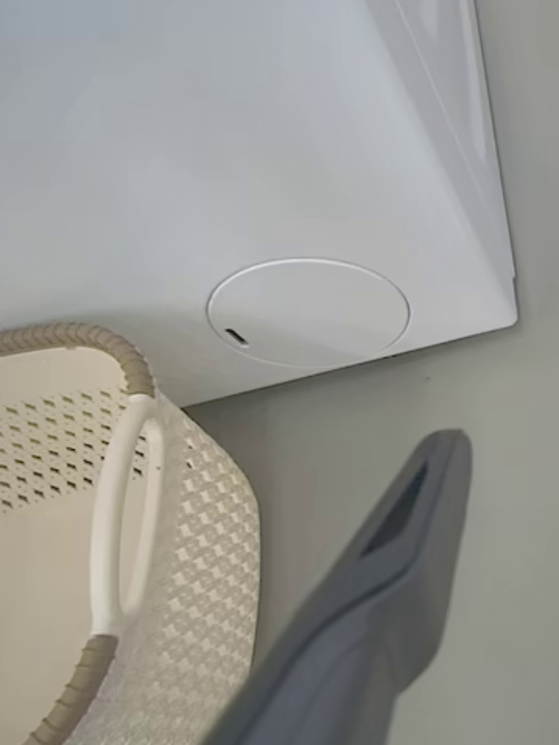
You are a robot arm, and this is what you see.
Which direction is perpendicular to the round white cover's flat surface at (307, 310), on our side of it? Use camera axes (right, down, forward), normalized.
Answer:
(-0.02, 0.87, -0.50)
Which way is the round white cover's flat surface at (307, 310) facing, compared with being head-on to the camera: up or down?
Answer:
Down.
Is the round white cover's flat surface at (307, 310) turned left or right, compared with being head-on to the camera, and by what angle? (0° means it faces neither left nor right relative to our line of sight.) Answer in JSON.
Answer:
{"direction": "left", "degrees": 2}
